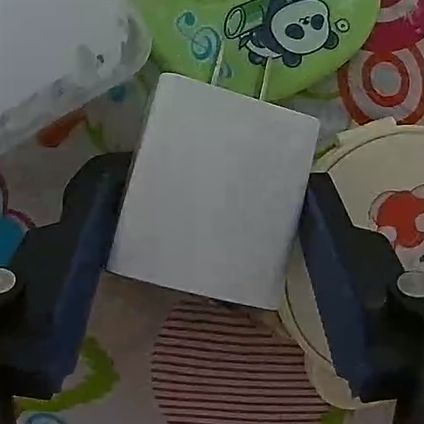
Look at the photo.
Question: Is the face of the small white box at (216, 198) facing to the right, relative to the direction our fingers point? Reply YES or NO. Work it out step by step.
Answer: Normal (right, down, forward): x=0.19, y=-0.02, z=-0.98
Fingers: x=-0.03, y=-0.55, z=0.83
Result: YES

